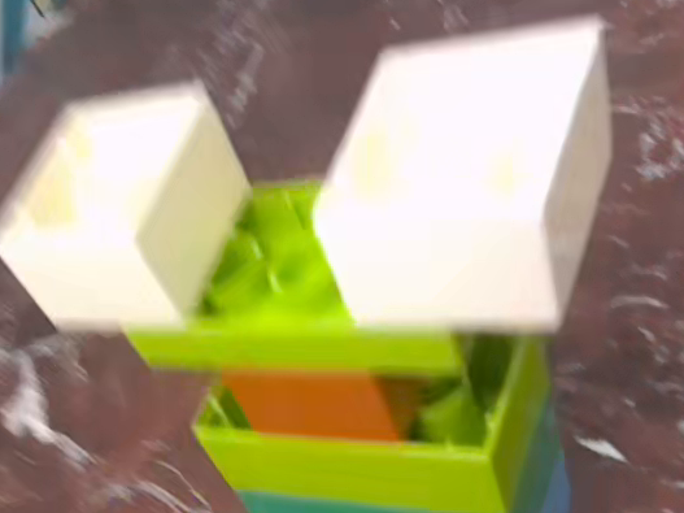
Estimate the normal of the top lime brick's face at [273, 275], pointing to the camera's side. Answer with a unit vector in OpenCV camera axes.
[-0.35, -0.66, -0.67]

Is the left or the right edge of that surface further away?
left

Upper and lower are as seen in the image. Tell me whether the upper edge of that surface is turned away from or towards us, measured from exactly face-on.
away

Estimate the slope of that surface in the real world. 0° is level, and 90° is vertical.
5°

